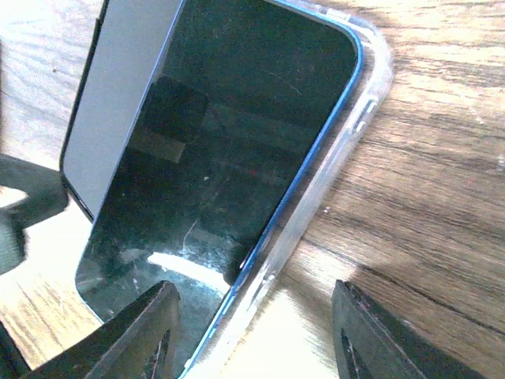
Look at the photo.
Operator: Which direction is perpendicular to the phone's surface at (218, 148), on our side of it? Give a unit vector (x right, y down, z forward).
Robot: (-0.47, 0.02, -0.88)
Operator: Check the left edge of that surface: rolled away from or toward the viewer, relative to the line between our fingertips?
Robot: away from the viewer
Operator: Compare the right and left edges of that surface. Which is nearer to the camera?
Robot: the right edge
